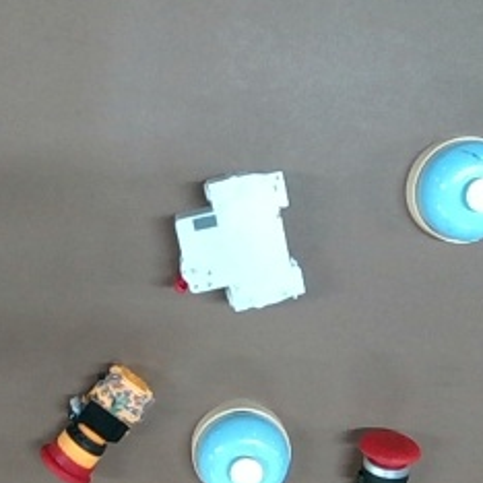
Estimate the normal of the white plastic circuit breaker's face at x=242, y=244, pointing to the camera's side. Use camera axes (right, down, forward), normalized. x=0.09, y=0.15, z=-0.98
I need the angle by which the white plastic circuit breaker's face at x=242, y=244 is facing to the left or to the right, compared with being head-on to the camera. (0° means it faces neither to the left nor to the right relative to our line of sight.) 5° right
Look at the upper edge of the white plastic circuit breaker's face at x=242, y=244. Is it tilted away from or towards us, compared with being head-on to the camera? towards
